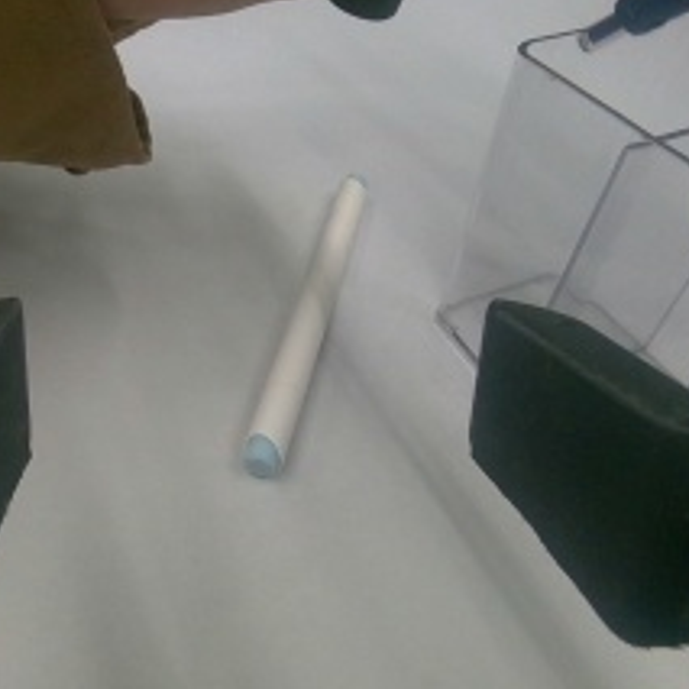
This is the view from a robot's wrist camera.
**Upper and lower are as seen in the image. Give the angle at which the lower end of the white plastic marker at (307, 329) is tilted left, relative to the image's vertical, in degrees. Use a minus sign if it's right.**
19

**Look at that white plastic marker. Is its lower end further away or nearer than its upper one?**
nearer

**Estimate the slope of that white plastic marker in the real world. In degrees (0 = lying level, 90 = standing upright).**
1°

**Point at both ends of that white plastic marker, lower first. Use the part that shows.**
(256, 476) and (358, 179)

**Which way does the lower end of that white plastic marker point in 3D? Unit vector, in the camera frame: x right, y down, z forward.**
(-0.20, 0.70, -0.68)

